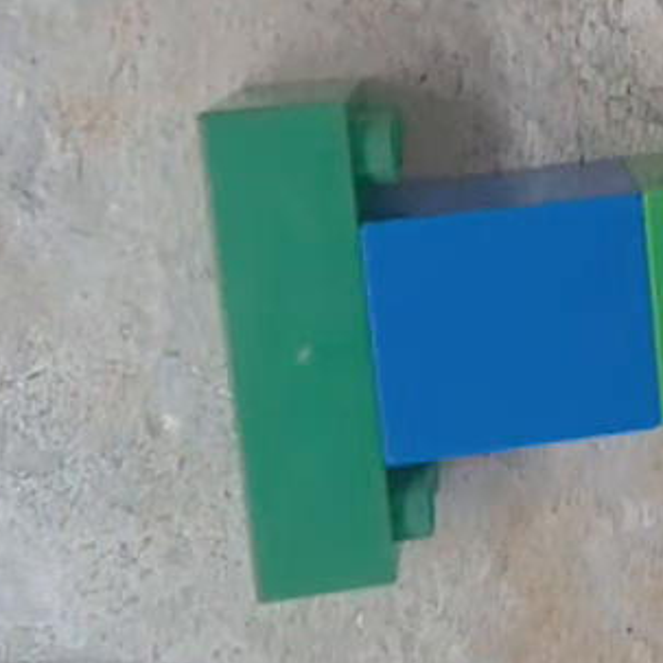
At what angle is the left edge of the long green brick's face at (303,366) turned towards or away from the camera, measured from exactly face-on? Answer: 8° away from the camera.
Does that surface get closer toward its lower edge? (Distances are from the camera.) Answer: No.
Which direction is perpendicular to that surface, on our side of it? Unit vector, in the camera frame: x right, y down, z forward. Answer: [-0.12, 0.27, -0.96]
